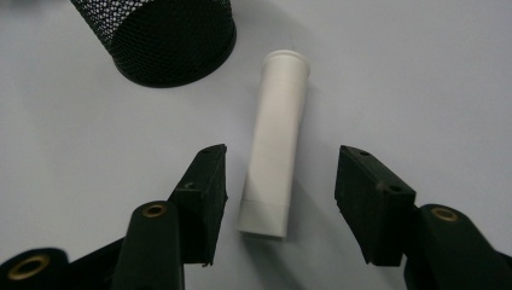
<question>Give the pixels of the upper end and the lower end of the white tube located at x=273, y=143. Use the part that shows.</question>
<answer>x=288, y=50 and x=259, y=234</answer>
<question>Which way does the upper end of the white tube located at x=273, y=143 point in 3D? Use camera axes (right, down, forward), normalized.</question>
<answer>[0.17, -0.89, 0.41]</answer>
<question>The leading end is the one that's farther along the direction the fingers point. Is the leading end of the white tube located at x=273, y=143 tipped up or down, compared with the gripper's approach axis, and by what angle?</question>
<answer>47° up</answer>
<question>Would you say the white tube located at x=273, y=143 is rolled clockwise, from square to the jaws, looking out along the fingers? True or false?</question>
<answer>True</answer>
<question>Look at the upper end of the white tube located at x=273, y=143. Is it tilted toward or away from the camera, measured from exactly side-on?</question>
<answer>Away</answer>
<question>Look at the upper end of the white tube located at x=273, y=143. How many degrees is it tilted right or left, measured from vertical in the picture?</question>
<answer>9° right</answer>
